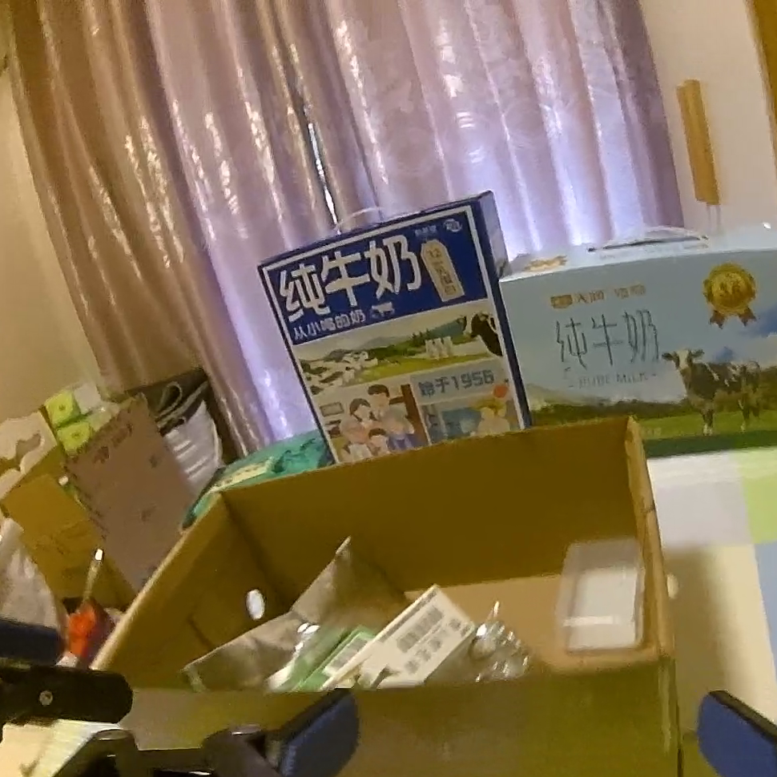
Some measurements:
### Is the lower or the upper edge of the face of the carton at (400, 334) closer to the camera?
Upper

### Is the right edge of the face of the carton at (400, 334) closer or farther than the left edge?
Closer

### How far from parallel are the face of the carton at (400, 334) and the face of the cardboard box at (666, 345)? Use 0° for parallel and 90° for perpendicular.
2°

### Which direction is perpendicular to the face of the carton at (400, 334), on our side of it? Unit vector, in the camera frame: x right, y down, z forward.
x=-0.29, y=0.41, z=-0.87

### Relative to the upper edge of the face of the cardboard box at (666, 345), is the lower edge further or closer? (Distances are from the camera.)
Further

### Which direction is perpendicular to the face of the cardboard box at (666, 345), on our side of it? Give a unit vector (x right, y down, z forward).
x=-0.33, y=0.40, z=-0.86

